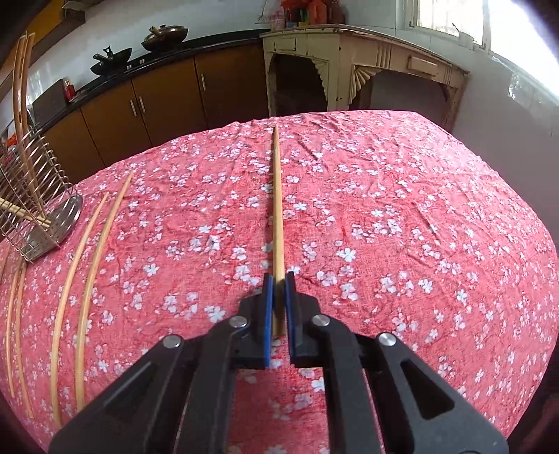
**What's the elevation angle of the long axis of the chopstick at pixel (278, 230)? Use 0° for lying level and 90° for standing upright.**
1°

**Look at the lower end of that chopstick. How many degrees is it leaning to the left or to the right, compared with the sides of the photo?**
1° right

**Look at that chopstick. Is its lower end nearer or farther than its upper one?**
nearer

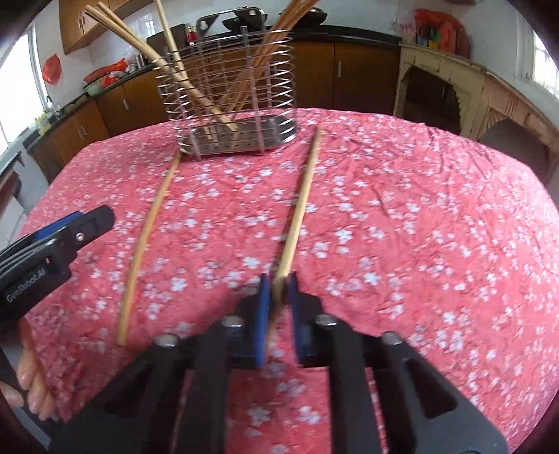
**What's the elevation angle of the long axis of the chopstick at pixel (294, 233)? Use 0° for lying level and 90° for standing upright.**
0°

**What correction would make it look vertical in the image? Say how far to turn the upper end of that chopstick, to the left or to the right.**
turn it 14° left

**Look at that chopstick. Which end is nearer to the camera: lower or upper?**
lower

